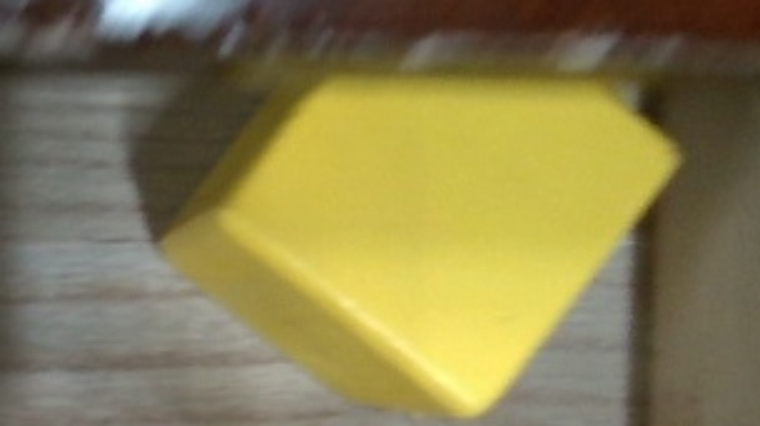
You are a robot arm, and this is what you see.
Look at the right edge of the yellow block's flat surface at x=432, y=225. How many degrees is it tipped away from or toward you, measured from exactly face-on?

27 deg away.

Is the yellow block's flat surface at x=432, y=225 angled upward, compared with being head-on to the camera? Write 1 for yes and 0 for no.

1

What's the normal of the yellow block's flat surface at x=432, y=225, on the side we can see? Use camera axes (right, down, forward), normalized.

(0.40, -0.15, -0.90)

